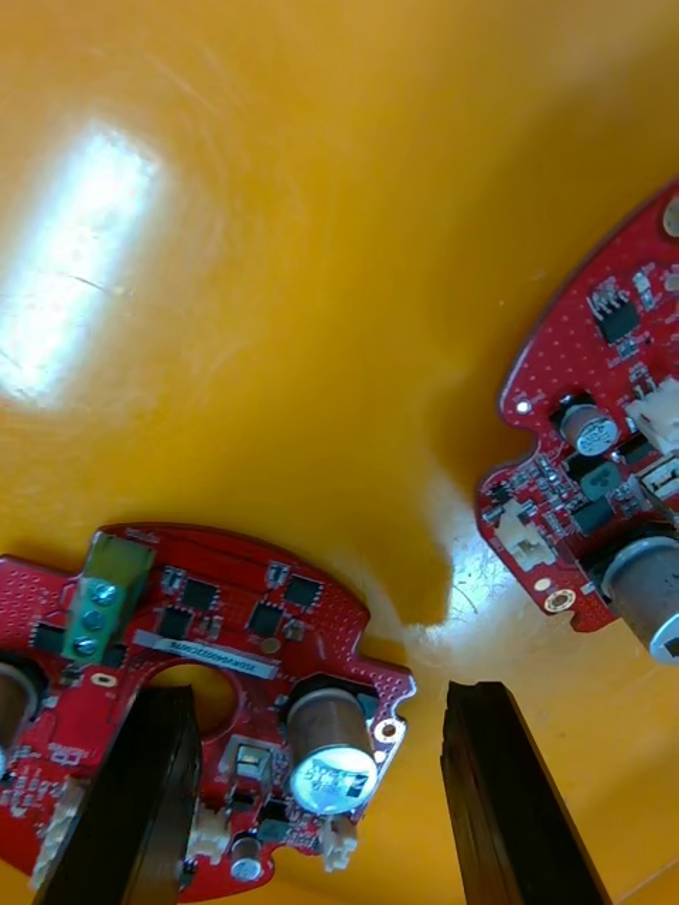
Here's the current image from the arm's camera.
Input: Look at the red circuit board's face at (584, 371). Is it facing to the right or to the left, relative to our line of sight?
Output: right
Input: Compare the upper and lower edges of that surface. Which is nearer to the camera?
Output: upper
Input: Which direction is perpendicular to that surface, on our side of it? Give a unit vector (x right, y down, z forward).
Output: x=0.15, y=0.52, z=-0.84
